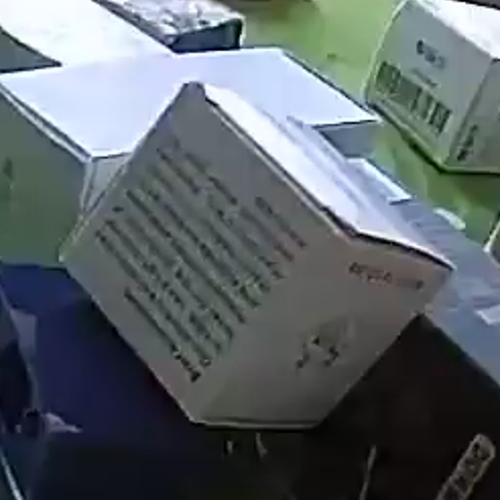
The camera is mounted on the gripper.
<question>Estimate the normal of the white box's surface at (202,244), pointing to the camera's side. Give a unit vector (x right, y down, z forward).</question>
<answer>(-0.56, -0.15, -0.82)</answer>
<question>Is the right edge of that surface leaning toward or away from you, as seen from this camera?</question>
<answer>toward me</answer>
